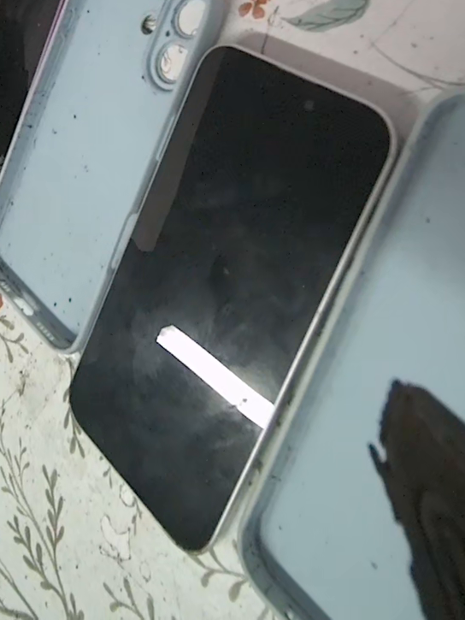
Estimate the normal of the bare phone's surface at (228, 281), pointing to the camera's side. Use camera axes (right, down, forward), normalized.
[-0.46, 0.13, -0.88]
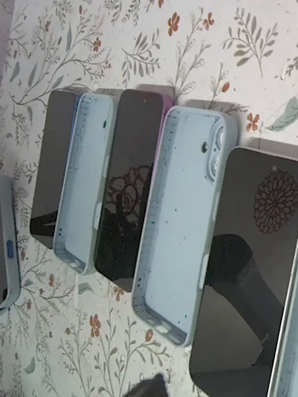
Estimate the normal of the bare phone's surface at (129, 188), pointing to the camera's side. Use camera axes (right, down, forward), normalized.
[-0.87, -0.06, -0.49]
